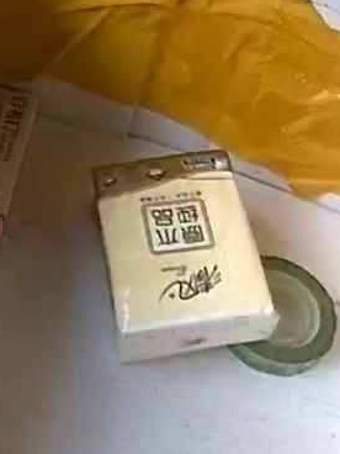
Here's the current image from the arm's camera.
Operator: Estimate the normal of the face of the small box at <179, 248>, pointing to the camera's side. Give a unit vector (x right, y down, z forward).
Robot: [0.03, -0.57, -0.82]
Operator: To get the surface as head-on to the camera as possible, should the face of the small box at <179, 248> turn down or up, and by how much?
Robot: Turn it down by 33 degrees
